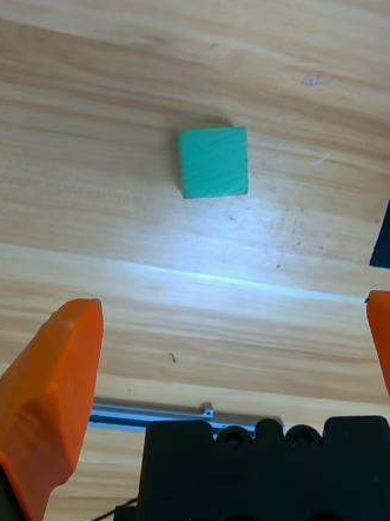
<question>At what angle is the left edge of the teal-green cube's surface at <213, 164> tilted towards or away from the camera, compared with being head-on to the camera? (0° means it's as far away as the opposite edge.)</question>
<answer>7 degrees towards the camera</answer>
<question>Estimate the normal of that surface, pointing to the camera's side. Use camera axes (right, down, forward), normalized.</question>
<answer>[0.09, 0.24, -0.97]</answer>
